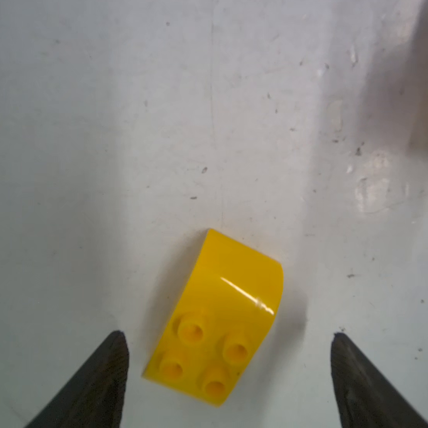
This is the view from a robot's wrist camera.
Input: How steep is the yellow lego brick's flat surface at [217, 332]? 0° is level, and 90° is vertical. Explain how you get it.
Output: Normal (right, down, forward): (-0.13, 0.28, -0.95)
Up: (-0.05, 0.35, -0.93)
Result: 6°
